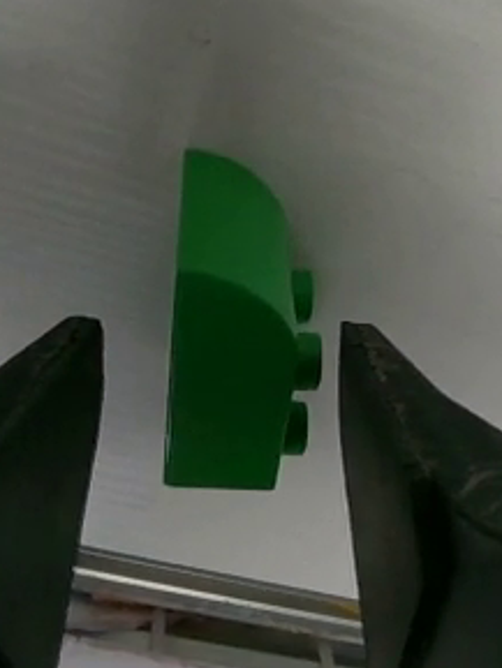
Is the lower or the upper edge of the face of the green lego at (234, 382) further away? lower
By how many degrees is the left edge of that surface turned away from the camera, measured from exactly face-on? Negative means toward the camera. -1
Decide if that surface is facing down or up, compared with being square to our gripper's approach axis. up
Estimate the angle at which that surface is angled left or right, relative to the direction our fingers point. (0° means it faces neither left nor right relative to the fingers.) right by 2 deg
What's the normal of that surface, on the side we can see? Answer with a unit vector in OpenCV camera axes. x=0.03, y=0.67, z=-0.74
